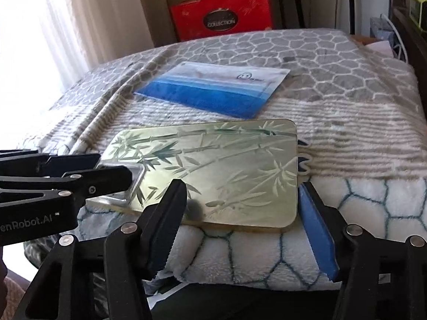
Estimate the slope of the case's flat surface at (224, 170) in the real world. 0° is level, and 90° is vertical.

6°

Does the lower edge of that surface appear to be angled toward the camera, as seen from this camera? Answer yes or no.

Yes

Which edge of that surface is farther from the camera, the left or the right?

Left

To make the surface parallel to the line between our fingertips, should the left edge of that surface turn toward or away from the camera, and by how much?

Turn it toward the camera by 10°

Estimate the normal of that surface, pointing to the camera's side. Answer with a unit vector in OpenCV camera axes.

[-0.27, -0.61, -0.75]

